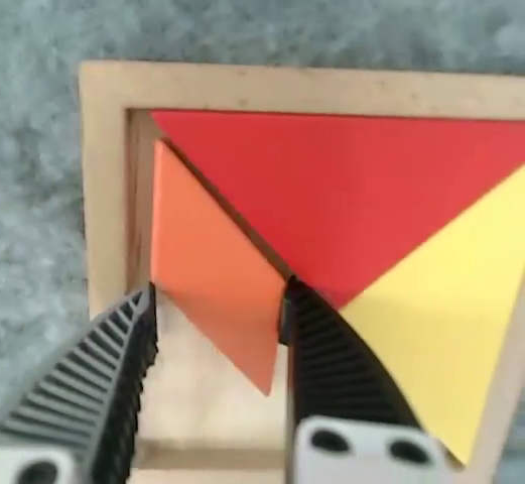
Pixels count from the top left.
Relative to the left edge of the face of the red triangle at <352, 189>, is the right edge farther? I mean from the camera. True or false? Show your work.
Normal (right, down, forward): x=0.15, y=0.37, z=-0.92
Result: true
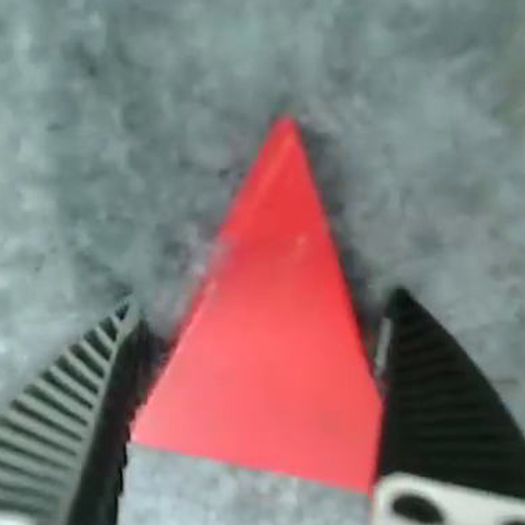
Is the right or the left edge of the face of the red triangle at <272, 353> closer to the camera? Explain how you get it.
Normal (right, down, forward): x=0.10, y=0.56, z=-0.82
Result: the left edge
